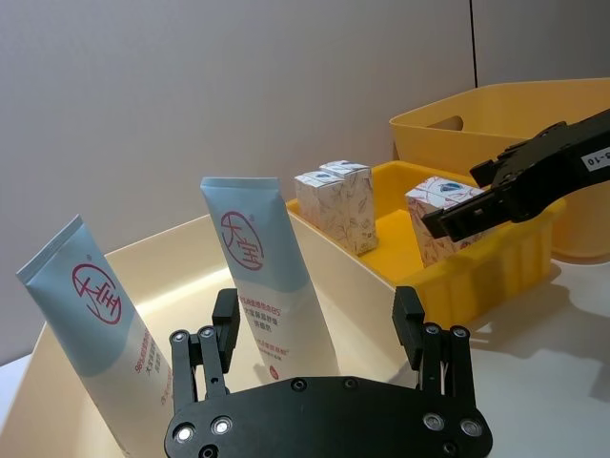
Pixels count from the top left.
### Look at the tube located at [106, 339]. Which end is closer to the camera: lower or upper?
the upper end

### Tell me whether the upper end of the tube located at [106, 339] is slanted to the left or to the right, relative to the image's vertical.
to the left

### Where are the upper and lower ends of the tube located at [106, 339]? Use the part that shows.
[49, 226] and [165, 453]

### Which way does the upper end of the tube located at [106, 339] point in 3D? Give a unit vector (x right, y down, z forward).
[-0.31, -0.92, -0.23]

